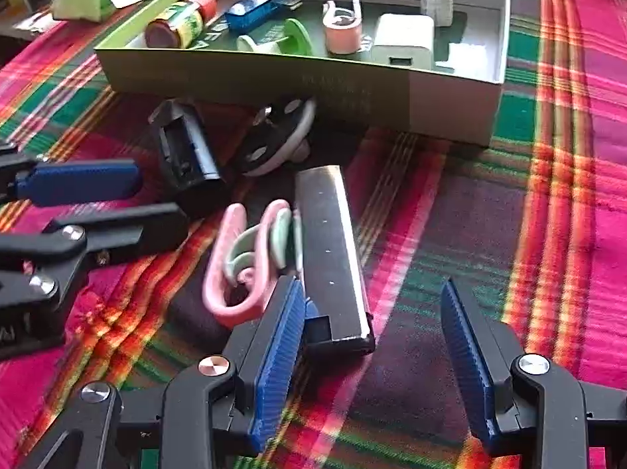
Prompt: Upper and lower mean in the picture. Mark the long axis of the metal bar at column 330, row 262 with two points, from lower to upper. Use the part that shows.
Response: column 346, row 356 and column 317, row 166

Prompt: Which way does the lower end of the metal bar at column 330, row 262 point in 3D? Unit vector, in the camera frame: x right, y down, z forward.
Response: (0.09, 0.76, -0.64)

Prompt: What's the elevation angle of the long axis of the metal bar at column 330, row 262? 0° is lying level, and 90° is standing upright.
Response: 5 deg.

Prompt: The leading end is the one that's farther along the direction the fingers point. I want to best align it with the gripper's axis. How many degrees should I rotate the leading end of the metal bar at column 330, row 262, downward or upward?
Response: Turn it downward by 29 deg.

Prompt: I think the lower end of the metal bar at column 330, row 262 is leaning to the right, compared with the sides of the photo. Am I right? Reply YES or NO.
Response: YES

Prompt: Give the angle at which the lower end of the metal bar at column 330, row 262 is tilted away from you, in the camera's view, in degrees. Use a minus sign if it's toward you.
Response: -38

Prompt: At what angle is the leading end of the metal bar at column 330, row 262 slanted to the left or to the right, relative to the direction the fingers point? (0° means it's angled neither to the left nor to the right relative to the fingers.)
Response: To the left by 12 deg.

